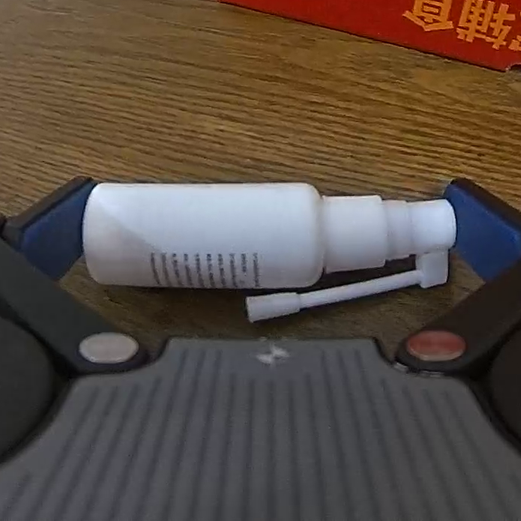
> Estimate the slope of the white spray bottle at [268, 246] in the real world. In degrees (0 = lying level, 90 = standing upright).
14°
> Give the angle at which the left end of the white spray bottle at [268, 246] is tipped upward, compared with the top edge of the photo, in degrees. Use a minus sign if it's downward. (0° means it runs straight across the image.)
5
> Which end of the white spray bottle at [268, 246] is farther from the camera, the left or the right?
right
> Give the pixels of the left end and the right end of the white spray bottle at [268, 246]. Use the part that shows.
[81, 221] and [455, 257]
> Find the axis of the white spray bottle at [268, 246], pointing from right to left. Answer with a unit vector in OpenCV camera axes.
[-0.98, -0.09, -0.18]
